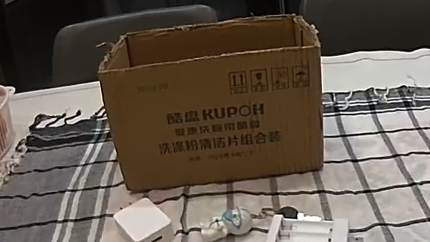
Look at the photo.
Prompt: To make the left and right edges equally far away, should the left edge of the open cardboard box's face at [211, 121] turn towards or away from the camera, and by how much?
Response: Turn it 2° towards the camera

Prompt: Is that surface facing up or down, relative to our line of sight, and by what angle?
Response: 27° down

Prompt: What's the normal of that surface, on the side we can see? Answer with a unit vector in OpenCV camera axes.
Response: x=-0.03, y=0.46, z=-0.89

